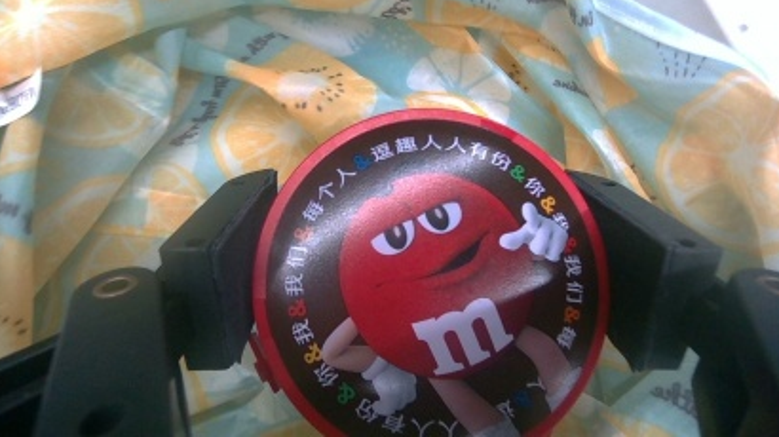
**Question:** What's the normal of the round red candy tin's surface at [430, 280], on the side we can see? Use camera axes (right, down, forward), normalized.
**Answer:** x=0.06, y=-0.07, z=-1.00

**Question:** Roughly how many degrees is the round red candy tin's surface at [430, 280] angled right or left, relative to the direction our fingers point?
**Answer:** 4° right

